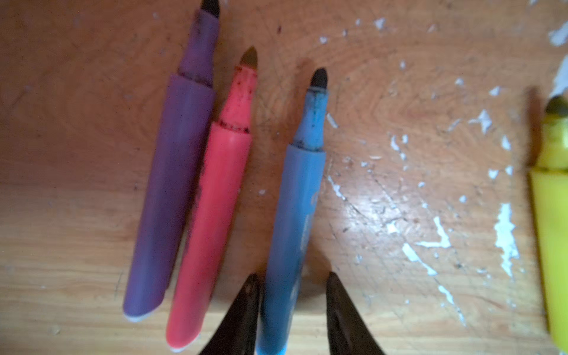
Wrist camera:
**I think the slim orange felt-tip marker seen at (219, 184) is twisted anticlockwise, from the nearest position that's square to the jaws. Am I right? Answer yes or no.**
no

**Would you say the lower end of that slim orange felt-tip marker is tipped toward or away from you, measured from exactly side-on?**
away from me

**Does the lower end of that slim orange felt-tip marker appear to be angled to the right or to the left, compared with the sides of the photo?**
to the left

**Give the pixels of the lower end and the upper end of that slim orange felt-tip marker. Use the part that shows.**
(180, 351) and (251, 46)

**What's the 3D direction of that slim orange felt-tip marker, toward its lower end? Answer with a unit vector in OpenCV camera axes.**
[-0.30, 0.92, 0.25]

